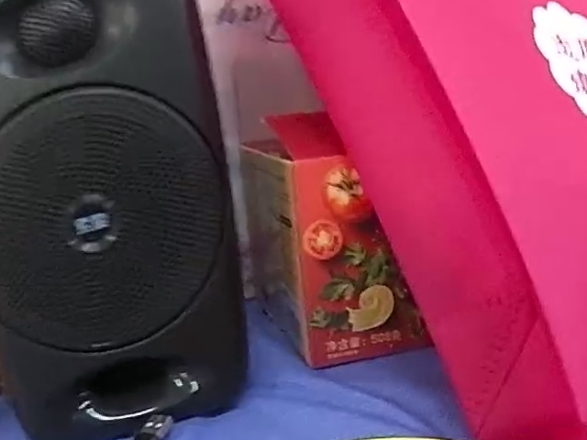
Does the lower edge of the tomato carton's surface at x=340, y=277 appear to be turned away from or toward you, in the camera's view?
away from me

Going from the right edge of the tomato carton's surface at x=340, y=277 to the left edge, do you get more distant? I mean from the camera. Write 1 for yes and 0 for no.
0

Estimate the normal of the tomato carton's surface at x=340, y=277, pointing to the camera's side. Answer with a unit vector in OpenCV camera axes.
x=0.20, y=0.20, z=-0.96

